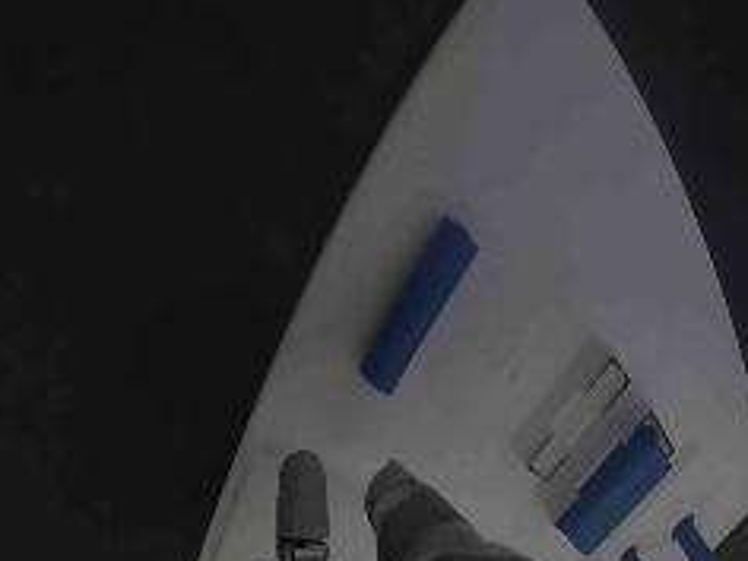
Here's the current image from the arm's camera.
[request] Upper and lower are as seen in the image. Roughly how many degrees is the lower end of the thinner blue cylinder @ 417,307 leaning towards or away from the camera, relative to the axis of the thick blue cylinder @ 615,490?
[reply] 3 degrees towards
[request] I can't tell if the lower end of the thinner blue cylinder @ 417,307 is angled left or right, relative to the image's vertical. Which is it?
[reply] Left
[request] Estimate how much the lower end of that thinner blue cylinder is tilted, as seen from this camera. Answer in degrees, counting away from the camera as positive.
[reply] 7
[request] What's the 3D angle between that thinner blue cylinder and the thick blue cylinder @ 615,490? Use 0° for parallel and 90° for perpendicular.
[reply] 3 degrees
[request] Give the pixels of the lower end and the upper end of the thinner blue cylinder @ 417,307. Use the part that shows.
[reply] 373,385 and 463,229
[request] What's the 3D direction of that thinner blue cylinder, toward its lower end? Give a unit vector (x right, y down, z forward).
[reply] x=-0.54, y=0.83, z=0.13
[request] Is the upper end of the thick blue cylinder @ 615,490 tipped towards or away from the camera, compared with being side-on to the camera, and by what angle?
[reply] 7 degrees towards
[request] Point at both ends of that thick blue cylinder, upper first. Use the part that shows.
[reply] 661,437 and 569,541
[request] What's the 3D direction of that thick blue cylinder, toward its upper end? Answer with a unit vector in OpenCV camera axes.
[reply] x=0.53, y=-0.83, z=-0.18
